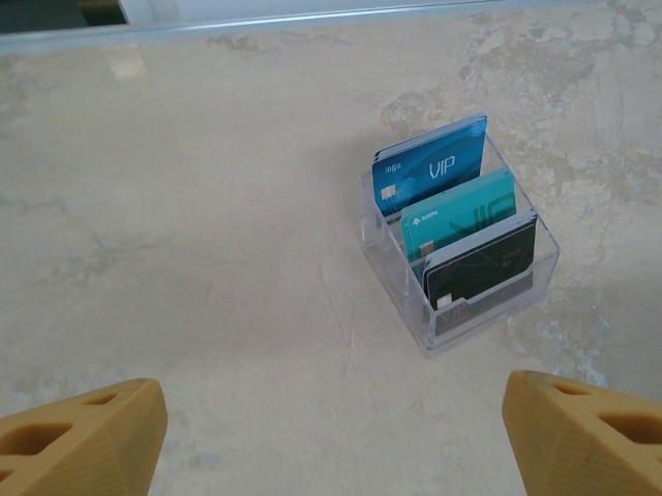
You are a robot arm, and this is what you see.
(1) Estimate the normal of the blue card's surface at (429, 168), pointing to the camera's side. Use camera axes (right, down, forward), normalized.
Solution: [0.43, 0.54, -0.73]
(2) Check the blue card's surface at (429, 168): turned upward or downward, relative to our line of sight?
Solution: Downward.
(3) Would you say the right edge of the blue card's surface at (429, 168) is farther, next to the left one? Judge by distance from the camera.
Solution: Yes.
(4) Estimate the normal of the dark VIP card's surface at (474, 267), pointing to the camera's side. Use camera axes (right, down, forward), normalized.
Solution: [0.33, 0.33, -0.88]
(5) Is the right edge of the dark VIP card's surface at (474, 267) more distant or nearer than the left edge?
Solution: More distant.
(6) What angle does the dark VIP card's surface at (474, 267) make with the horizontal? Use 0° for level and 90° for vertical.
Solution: 50°.
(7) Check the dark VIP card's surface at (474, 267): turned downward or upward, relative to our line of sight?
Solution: Downward.
